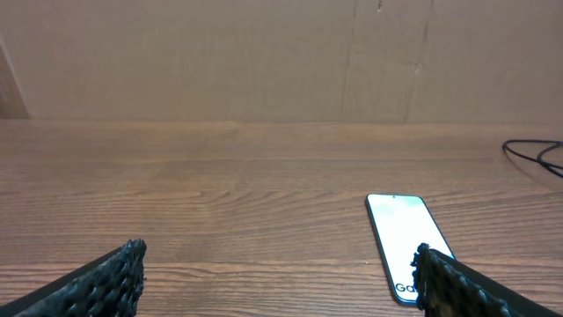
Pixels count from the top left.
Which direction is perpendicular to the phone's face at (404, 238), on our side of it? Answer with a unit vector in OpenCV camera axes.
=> x=0.00, y=-0.85, z=-0.53
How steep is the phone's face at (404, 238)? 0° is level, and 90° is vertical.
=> 1 deg
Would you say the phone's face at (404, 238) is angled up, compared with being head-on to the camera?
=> yes
